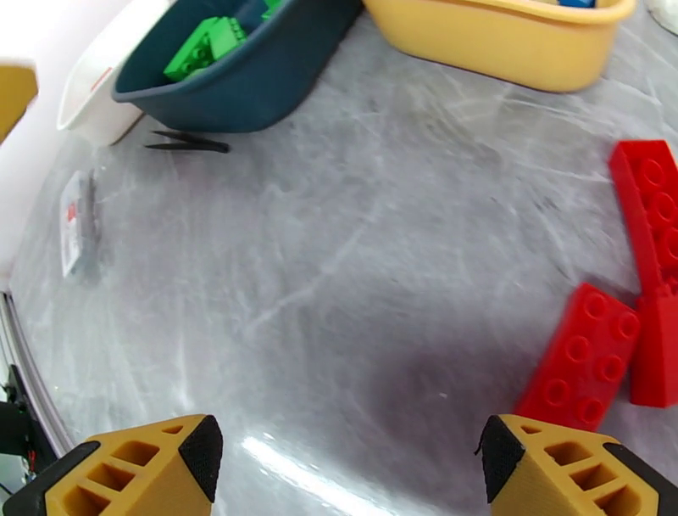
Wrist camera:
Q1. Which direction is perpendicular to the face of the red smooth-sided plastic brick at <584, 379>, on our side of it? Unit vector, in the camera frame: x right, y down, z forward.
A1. (-0.38, -0.31, -0.87)

